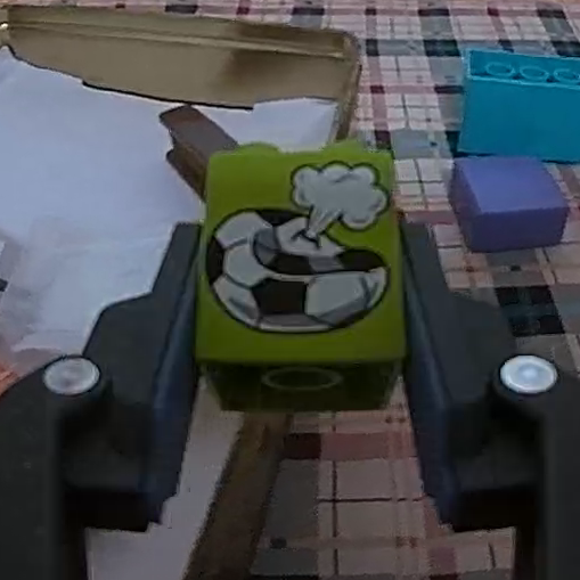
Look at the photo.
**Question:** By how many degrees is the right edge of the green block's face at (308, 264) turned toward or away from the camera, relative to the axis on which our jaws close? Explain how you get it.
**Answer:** Normal (right, down, forward): (-0.06, -0.42, -0.91)
Line between the fingertips: (1.00, 0.00, 0.00)
Result: 3 degrees toward.

